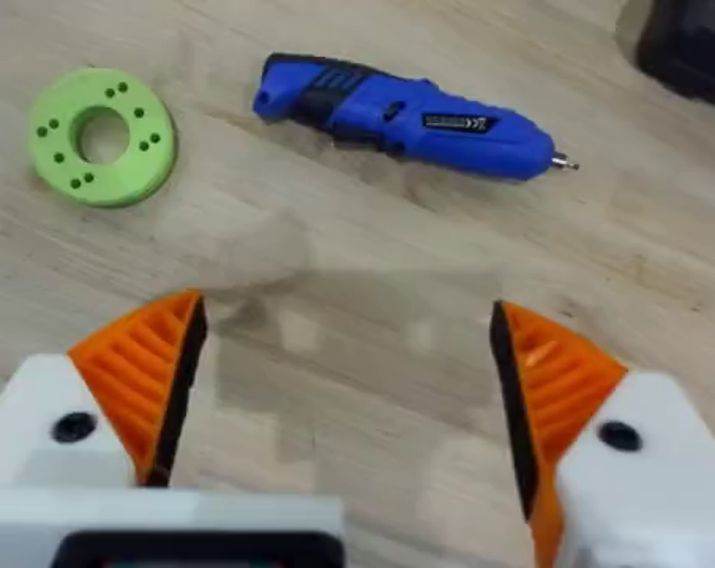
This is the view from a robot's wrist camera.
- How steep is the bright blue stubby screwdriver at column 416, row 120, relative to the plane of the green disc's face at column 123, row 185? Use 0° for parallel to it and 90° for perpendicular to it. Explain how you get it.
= Ends: right column 578, row 167; left column 259, row 74
Axis, left to right (right, down, forward): (0.96, 0.26, 0.11)
Other normal: (0.17, -0.02, -0.98)
Result: 3°
